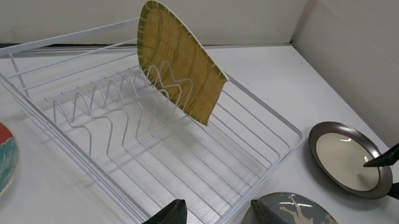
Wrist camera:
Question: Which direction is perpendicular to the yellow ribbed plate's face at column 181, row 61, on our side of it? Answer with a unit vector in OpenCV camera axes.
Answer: (-0.70, 0.42, -0.57)

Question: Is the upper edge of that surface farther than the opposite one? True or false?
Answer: false

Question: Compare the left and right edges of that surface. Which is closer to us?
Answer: the right edge

